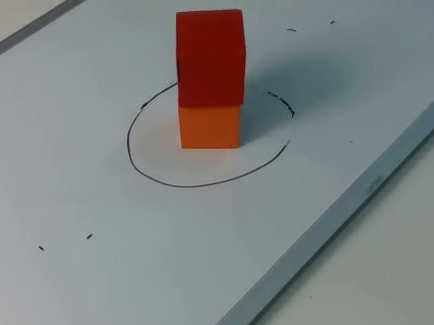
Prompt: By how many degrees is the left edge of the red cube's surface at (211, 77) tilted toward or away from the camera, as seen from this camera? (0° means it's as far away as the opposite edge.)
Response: 2° toward.

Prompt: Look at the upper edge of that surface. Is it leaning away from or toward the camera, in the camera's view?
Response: Toward.

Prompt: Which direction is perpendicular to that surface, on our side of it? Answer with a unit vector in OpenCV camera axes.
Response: [0.03, 0.72, -0.69]

